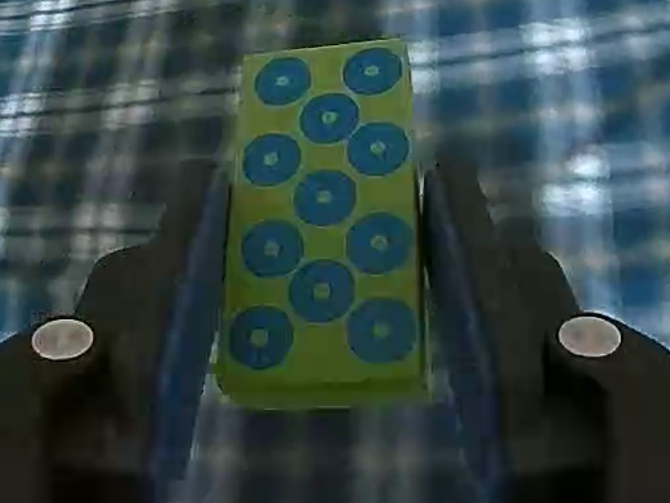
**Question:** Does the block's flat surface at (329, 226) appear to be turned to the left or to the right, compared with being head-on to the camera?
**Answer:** left

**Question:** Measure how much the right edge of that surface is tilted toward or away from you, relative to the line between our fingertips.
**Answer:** 10° toward

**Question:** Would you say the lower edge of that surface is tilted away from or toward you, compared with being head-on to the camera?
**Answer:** toward

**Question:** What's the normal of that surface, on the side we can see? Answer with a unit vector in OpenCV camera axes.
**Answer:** x=-0.16, y=-0.31, z=-0.94

